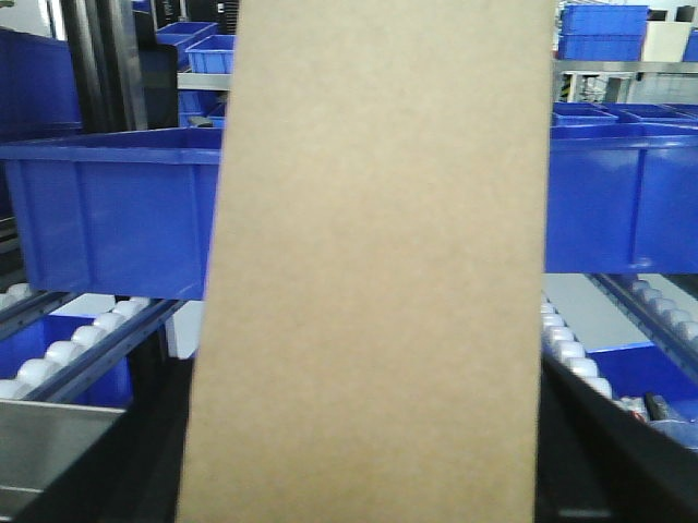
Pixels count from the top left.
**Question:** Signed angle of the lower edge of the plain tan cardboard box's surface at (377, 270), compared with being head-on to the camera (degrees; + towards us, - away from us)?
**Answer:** 2

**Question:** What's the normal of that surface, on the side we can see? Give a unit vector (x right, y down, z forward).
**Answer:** [-0.04, -0.05, -1.00]

